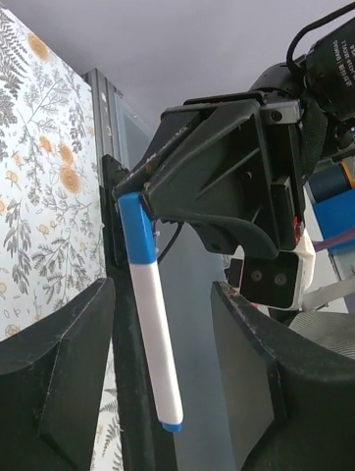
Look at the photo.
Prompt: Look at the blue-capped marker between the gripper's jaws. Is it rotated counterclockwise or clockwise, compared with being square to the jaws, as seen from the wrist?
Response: counterclockwise

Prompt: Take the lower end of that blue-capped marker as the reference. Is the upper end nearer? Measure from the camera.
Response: yes

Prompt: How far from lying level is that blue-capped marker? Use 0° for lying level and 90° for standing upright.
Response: 17°

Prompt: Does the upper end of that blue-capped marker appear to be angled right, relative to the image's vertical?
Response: no

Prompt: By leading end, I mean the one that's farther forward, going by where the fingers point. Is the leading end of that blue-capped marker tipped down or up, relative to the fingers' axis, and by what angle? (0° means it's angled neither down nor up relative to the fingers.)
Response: up by 55°

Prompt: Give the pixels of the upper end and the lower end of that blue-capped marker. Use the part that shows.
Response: [131, 193] and [172, 432]

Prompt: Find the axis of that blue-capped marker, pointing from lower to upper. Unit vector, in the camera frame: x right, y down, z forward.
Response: (-0.14, -0.96, -0.26)

